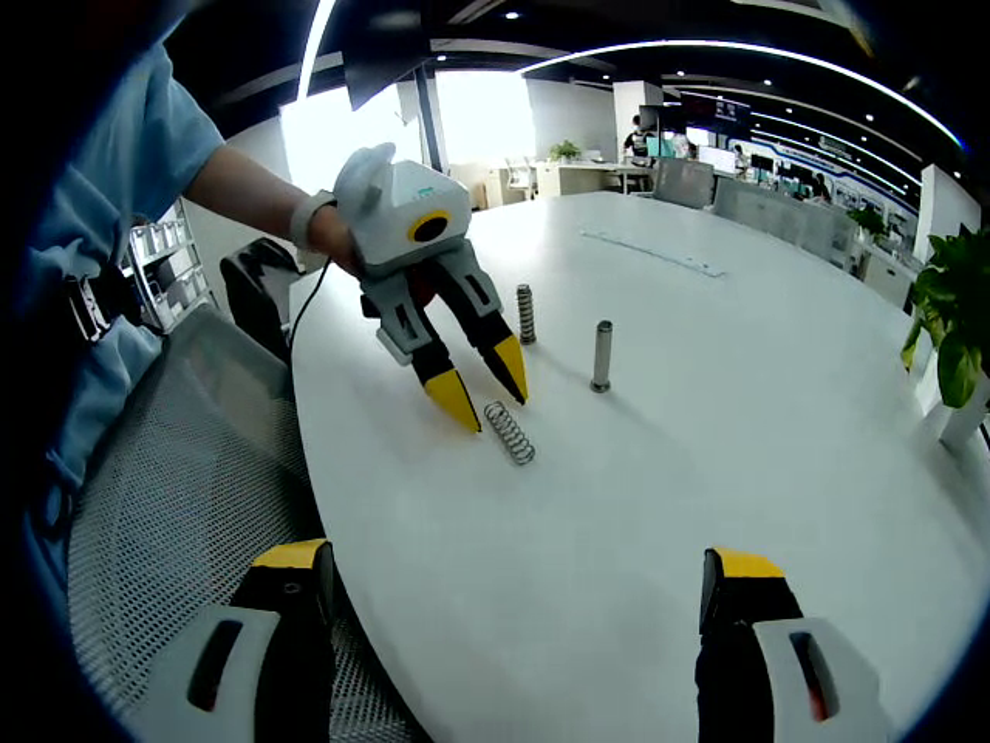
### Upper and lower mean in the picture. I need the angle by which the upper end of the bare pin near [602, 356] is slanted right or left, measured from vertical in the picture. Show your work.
Ends: upper [605, 320]; lower [599, 392]
Result: 5 deg right.

